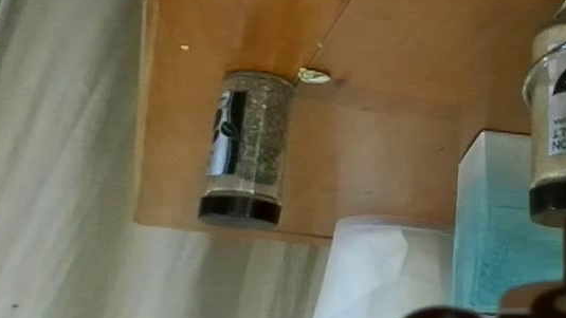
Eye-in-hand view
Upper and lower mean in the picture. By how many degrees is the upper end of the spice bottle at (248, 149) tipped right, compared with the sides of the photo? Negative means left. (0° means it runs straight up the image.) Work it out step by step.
Ends: upper (259, 72); lower (238, 226)
Result: 8
